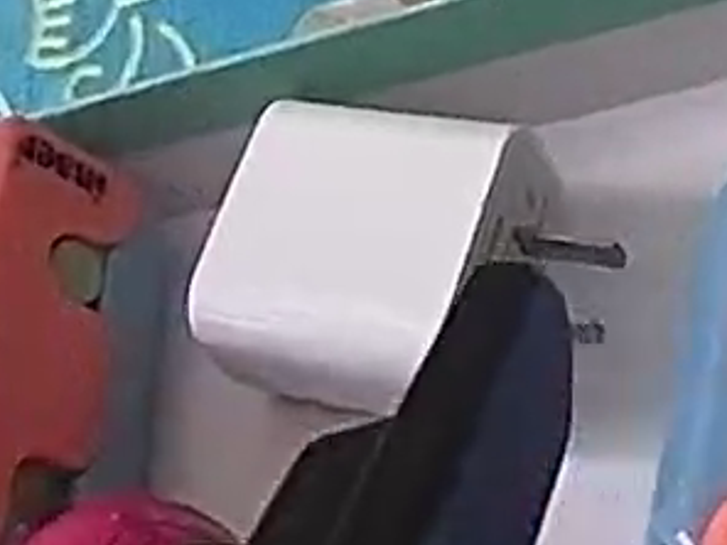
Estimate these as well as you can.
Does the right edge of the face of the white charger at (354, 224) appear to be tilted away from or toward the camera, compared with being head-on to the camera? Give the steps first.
Normal (right, down, forward): x=-0.39, y=-0.45, z=-0.80
Result: toward the camera
